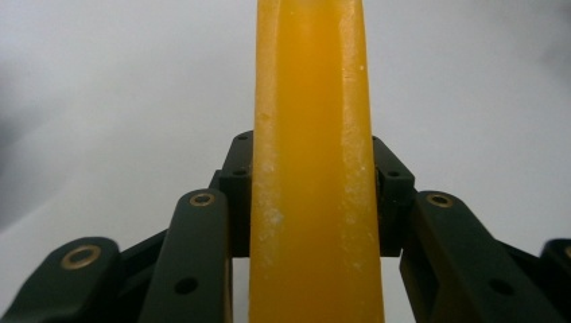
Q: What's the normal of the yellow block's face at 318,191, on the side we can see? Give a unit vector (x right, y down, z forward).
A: [-0.02, -0.23, -0.97]
